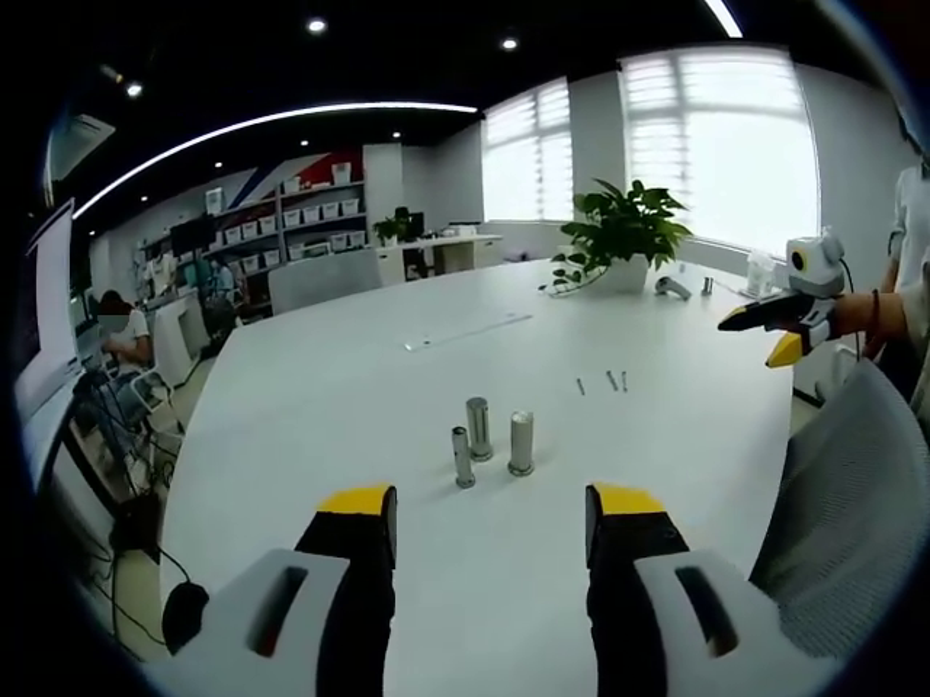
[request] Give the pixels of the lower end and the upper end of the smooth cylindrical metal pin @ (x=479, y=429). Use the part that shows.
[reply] (x=481, y=461) and (x=476, y=397)
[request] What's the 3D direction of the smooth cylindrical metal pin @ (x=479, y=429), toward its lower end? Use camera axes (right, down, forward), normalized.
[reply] (0.08, 0.92, 0.39)
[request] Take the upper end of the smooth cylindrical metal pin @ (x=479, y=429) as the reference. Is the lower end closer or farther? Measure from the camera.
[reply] farther
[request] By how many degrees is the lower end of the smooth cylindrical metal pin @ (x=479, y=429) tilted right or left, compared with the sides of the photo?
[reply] right by 5 degrees
